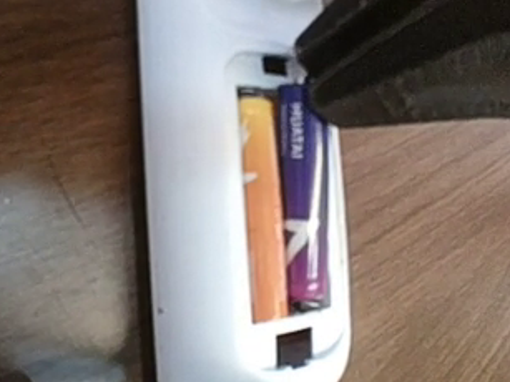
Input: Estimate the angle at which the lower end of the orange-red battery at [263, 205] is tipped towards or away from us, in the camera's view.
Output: Towards by 2°.
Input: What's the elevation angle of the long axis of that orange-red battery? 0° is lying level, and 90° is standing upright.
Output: 0°.
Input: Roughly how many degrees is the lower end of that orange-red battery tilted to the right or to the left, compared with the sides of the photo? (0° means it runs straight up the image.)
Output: Right by 4°.
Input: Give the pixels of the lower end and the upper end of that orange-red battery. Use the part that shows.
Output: [270, 321] and [254, 89]
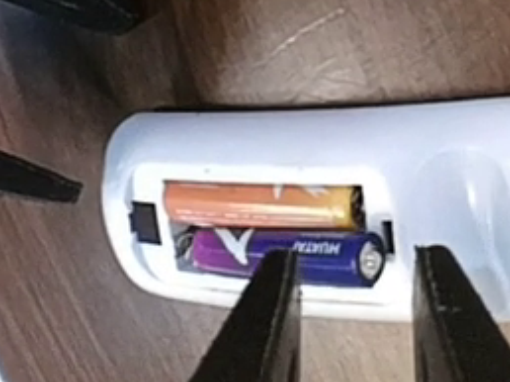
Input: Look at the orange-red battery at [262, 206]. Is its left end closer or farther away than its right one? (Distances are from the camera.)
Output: Farther away.
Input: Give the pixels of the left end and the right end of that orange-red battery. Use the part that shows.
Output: [164, 201] and [360, 208]
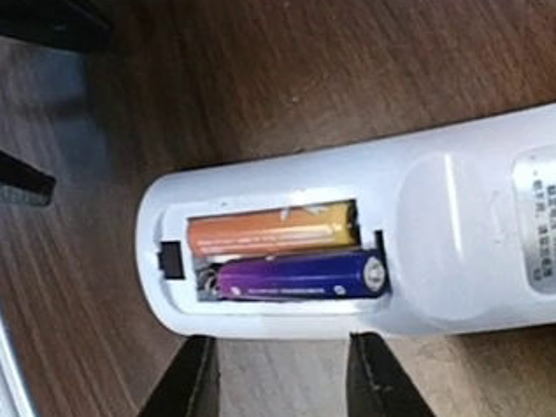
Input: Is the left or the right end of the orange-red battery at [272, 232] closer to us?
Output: Right.
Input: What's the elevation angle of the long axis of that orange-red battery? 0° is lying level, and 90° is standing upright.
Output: 0°.
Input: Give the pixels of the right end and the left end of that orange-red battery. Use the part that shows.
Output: [356, 223] and [188, 238]
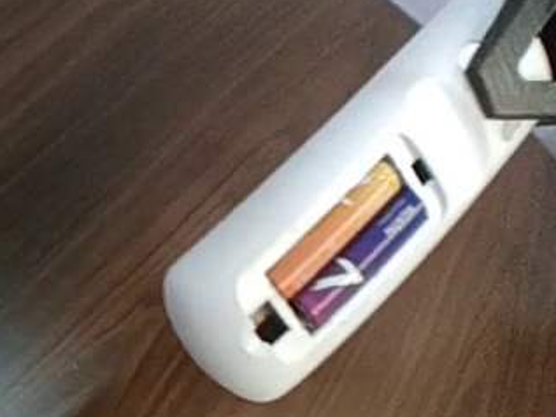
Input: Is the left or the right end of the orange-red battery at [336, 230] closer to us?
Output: Left.
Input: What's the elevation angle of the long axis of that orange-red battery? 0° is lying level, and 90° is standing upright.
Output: 28°.
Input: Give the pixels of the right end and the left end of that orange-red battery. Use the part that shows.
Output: [395, 169] and [275, 288]
